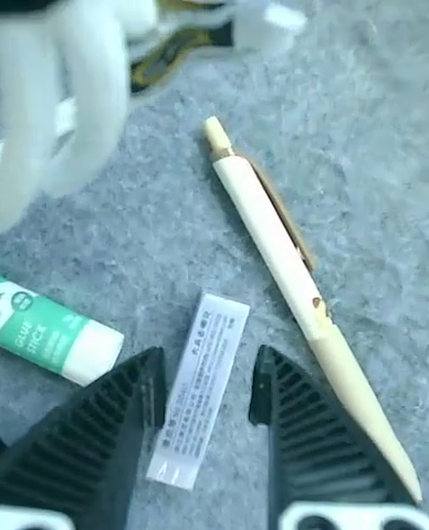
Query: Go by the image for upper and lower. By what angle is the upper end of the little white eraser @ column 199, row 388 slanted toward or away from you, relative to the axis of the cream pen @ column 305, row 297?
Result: 2 degrees toward me
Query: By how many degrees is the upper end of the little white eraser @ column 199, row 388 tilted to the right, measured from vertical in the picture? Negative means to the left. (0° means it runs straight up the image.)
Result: 17
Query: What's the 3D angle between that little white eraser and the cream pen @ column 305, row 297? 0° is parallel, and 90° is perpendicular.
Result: 45 degrees
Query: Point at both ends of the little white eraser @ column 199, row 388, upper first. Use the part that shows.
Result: column 226, row 299 and column 169, row 486
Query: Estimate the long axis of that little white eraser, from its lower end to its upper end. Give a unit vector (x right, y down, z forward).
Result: x=0.29, y=-0.96, z=0.01
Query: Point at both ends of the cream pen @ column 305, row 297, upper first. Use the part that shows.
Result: column 208, row 118 and column 416, row 502
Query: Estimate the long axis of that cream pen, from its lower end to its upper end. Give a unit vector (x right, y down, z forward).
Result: x=-0.47, y=-0.88, z=-0.01
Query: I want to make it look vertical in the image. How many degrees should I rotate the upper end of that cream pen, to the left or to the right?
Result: turn it 28 degrees to the right
